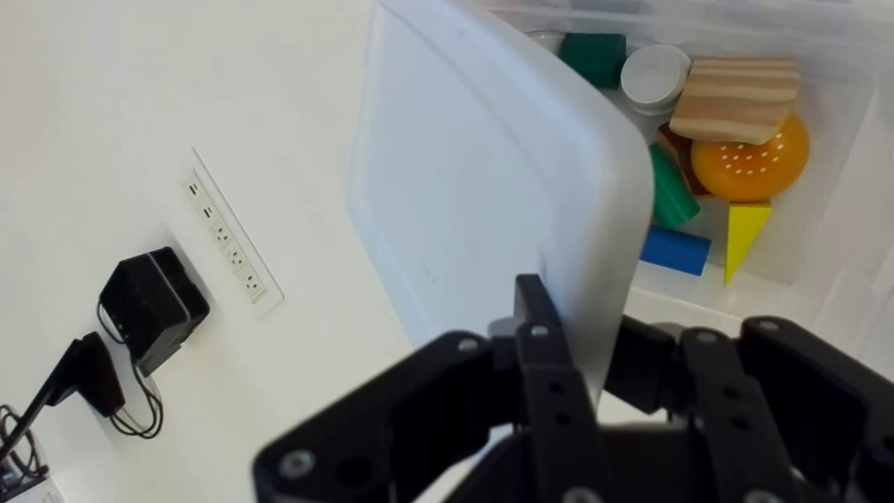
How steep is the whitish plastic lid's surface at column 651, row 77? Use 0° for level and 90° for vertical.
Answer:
16°
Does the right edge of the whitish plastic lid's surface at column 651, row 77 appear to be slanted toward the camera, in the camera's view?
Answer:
Yep
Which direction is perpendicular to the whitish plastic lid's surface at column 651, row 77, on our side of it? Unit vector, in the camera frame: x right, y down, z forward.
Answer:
x=-0.48, y=-0.02, z=-0.88
